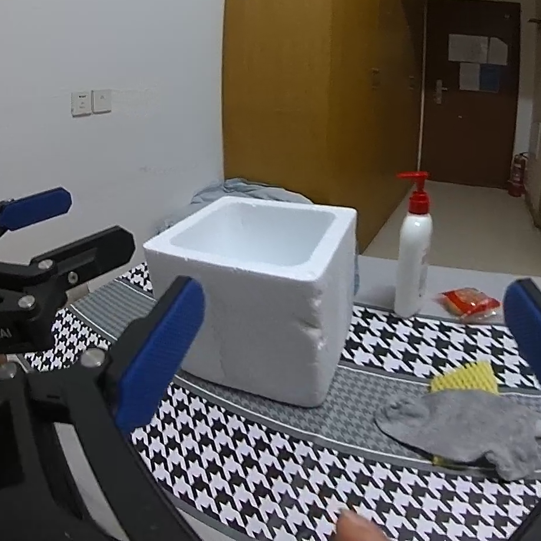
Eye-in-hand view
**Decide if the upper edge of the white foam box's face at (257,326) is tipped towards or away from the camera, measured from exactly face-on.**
towards

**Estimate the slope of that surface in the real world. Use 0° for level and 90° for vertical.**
89 deg

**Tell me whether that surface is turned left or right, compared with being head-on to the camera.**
left

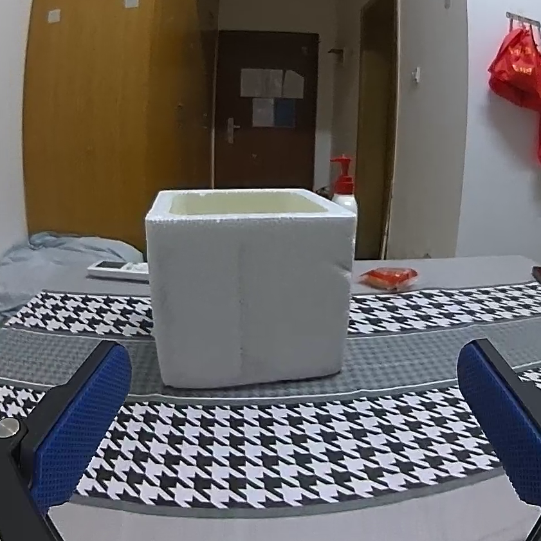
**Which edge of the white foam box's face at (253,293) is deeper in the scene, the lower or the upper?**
lower

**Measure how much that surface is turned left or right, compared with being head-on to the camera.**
10 deg right

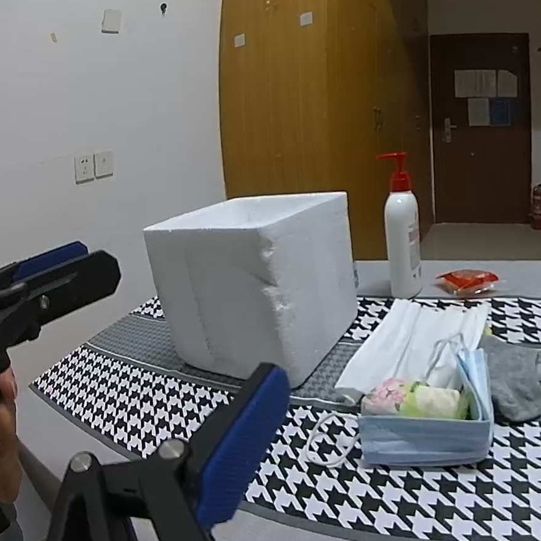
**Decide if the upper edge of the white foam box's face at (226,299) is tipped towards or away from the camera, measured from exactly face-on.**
towards

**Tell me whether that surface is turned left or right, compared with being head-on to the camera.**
left

